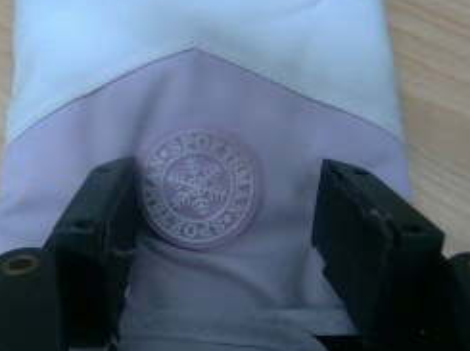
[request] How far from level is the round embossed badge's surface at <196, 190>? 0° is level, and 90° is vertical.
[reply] 14 deg
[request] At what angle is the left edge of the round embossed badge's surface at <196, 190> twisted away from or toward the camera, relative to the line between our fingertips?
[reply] 3 deg toward the camera
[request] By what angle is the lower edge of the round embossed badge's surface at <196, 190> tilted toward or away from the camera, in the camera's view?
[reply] 4 deg toward the camera
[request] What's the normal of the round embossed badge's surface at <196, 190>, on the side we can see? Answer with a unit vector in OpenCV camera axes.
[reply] (0.17, -0.11, -0.98)
